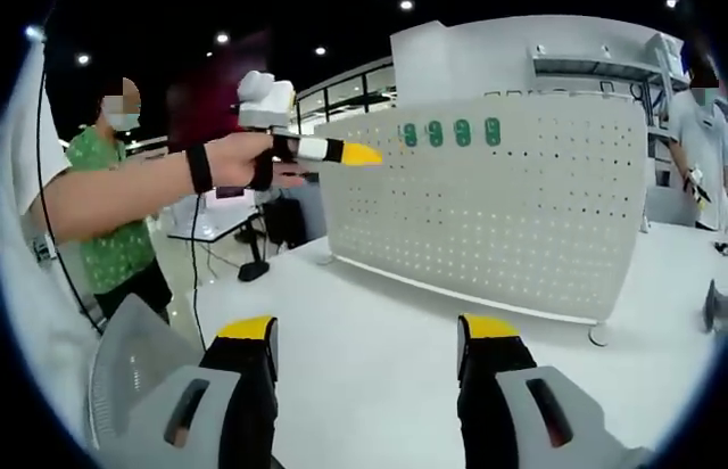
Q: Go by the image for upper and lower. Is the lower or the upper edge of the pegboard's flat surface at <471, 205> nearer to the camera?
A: upper
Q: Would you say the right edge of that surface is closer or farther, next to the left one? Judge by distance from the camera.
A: closer
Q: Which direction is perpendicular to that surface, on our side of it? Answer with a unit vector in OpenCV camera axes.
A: [-0.67, 0.33, -0.67]
